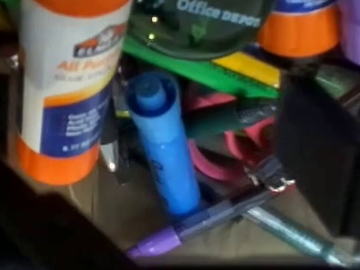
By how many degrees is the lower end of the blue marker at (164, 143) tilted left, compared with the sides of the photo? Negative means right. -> -16
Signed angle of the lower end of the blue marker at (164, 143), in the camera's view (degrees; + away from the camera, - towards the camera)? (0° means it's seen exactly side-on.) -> 64
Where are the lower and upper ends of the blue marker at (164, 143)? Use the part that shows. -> (185, 216) and (145, 73)
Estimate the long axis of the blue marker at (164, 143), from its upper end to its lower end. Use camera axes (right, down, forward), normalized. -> [0.10, 0.46, 0.88]
